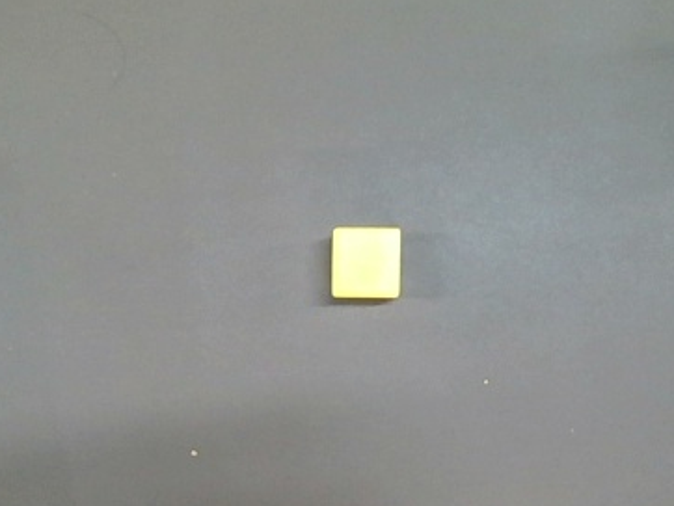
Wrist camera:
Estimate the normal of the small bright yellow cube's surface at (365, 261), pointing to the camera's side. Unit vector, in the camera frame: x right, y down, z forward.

x=-0.07, y=-0.05, z=-1.00

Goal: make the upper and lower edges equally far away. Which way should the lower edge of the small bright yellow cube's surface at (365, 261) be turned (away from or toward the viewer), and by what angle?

Turn it away from the viewer by 2 degrees.

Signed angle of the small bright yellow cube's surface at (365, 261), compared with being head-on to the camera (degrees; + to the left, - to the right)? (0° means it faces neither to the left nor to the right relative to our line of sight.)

2

